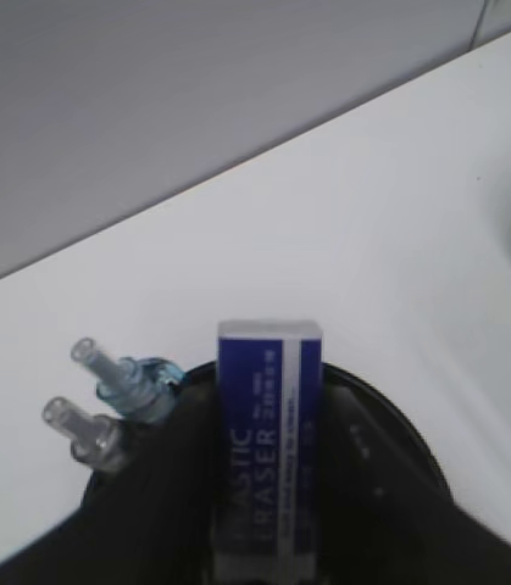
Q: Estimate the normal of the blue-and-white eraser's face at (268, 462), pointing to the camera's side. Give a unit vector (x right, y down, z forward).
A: x=-0.02, y=0.13, z=-0.99
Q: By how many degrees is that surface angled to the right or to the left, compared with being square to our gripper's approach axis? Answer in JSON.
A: {"direction": "left", "degrees": 1}
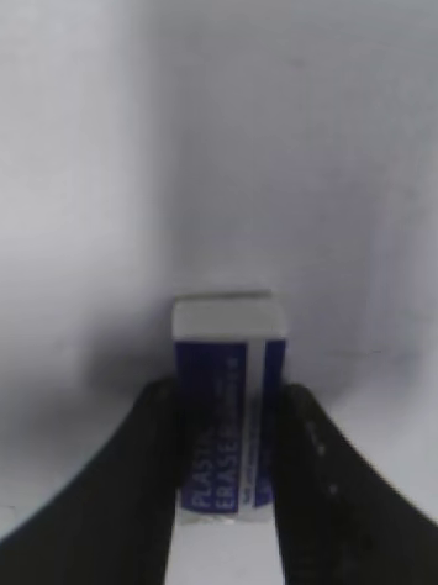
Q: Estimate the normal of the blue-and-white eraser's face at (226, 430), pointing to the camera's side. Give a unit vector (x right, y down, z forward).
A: x=0.02, y=0.45, z=-0.89
